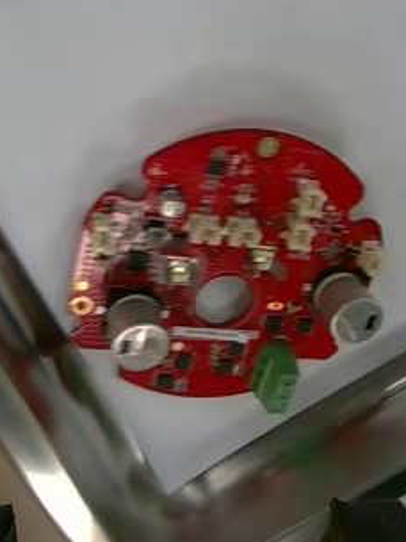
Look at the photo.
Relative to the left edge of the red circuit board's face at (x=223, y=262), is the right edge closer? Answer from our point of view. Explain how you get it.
Normal (right, down, forward): (0.23, 0.53, -0.82)
Result: no
